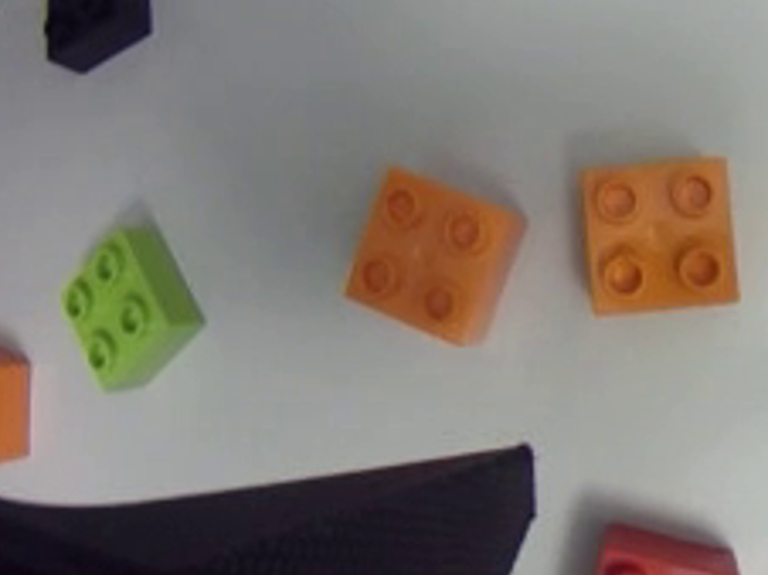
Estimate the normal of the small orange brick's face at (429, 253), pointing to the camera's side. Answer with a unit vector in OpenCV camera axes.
(-0.38, 0.00, -0.93)

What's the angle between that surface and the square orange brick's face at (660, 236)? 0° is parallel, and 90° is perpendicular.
1°.

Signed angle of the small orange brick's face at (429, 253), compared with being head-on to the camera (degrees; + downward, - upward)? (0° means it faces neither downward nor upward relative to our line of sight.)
-2

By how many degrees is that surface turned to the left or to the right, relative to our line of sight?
19° left.

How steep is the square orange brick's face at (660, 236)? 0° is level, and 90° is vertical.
1°.

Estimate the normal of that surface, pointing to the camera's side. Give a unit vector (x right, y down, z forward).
(-0.37, 0.02, -0.93)

